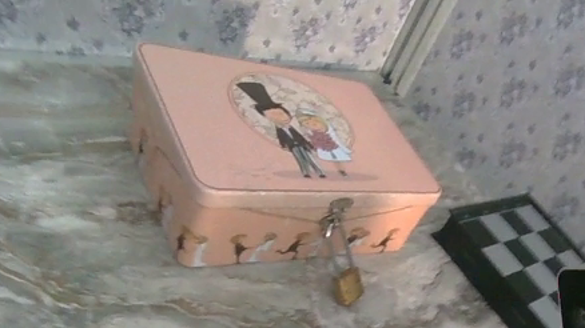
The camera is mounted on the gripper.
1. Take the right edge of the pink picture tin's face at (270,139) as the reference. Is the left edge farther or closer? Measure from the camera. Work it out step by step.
Normal (right, down, forward): x=0.34, y=-0.75, z=-0.57
Result: closer
